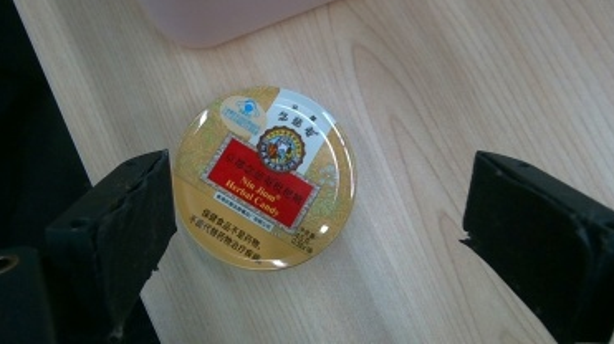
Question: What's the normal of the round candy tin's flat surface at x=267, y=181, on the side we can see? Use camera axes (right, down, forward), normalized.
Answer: (0.11, -0.06, -0.99)

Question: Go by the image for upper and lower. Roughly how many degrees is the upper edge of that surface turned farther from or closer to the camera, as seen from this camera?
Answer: 2 deg farther.

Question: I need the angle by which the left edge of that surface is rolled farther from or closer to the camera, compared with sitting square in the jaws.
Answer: 3 deg closer.

